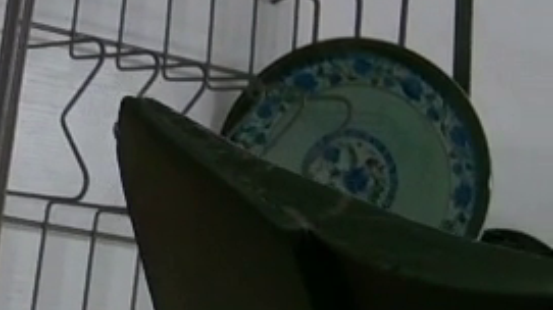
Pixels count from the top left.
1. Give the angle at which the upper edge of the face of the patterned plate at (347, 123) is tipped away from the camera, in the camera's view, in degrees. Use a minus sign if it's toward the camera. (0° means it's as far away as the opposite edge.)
3
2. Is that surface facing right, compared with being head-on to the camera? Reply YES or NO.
NO
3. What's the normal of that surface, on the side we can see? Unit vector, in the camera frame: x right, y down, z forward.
[-0.45, -0.02, -0.89]
